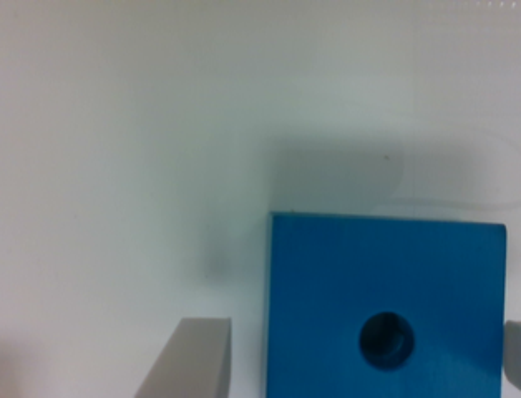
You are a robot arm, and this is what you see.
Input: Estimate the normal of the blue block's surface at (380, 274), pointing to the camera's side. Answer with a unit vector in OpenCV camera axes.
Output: x=0.04, y=-0.01, z=-1.00
